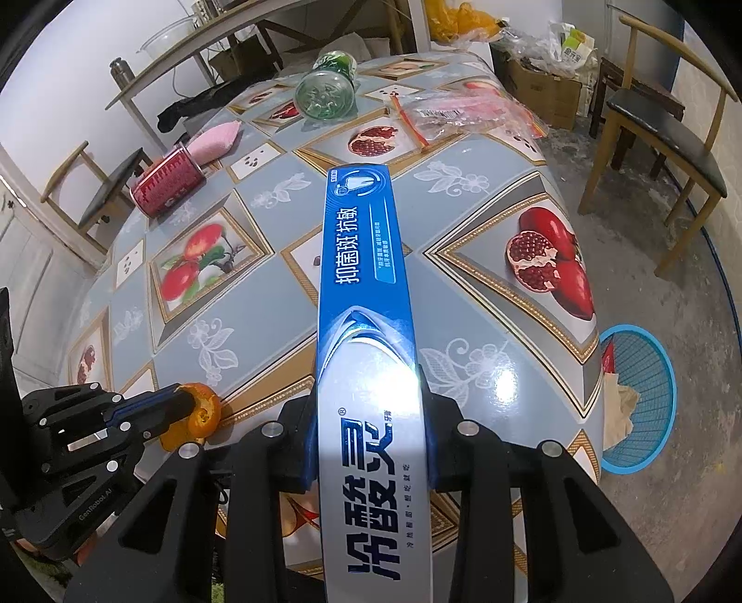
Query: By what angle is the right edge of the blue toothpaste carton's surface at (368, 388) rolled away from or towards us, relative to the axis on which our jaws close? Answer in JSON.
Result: {"direction": "towards", "degrees": 7}
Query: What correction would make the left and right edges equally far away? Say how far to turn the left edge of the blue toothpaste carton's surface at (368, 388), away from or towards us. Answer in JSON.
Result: {"turn": "towards", "degrees": 7}
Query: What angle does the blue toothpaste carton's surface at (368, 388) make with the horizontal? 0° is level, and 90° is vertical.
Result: 7 deg
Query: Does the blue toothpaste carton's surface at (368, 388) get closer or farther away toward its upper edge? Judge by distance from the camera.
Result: farther away
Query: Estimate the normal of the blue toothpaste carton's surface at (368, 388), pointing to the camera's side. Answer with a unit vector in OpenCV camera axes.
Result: [-0.10, -0.50, -0.86]
